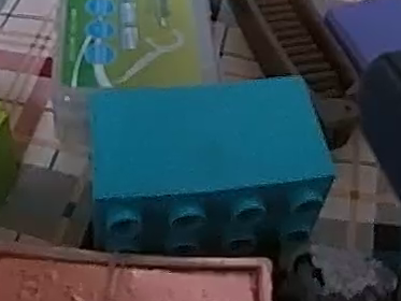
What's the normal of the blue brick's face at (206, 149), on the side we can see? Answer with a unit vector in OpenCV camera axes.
[0.09, -0.60, -0.80]
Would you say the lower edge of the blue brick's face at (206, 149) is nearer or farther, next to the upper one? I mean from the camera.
nearer
